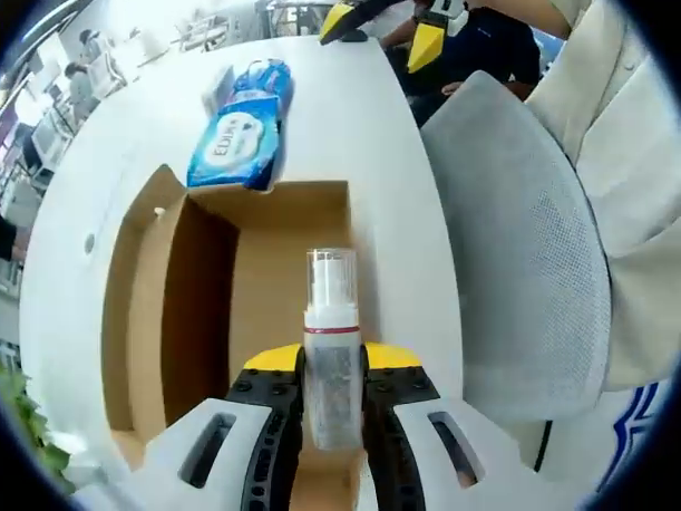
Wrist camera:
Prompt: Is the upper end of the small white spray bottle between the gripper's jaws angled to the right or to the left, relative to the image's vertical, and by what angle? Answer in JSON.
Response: {"direction": "left", "degrees": 2}

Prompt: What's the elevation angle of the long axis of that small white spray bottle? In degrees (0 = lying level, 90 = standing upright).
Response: 3°

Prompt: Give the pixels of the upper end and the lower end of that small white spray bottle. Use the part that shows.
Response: (329, 249) and (335, 450)

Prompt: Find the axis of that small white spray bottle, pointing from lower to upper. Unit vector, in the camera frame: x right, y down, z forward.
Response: x=-0.04, y=-0.96, z=0.27

